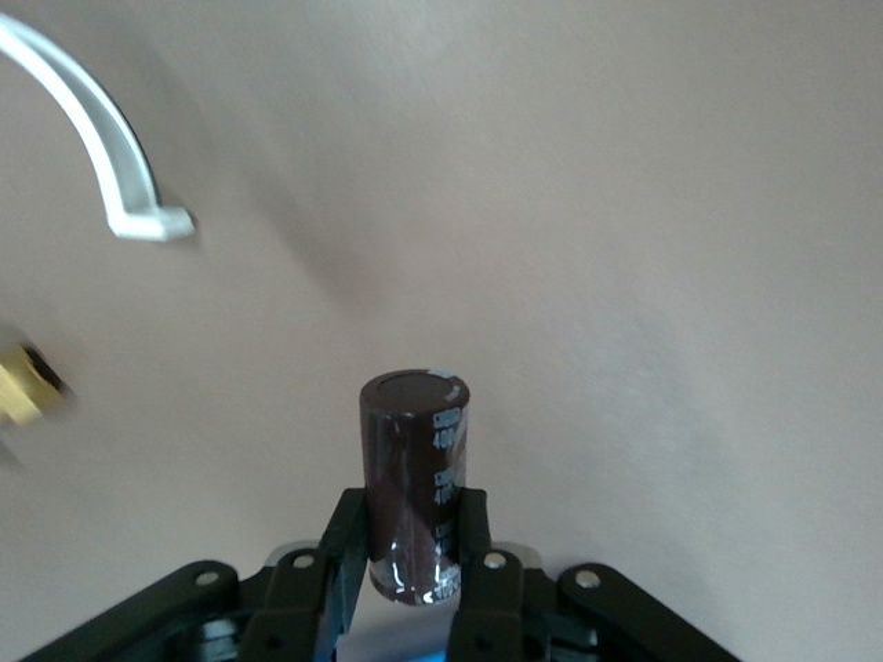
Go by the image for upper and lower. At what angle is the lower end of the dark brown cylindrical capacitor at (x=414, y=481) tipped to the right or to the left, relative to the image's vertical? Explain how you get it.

Ends: lower (x=411, y=604); upper (x=417, y=370)
Result: 1 degree left

